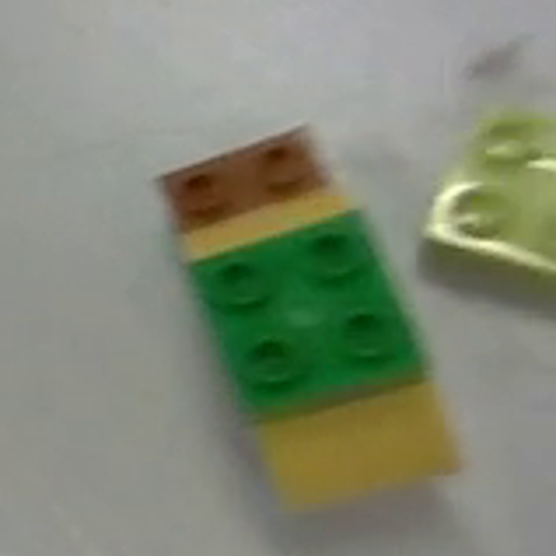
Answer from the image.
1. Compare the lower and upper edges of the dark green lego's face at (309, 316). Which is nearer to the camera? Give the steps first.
Normal (right, down, forward): (-0.05, -0.20, -0.98)
Result: The lower edge.
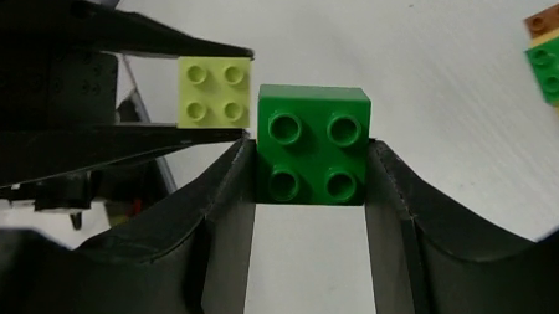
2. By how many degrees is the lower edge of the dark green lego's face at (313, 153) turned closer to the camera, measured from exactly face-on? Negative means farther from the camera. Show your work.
Normal (right, down, forward): (-0.07, 0.29, -0.96)
Result: -16
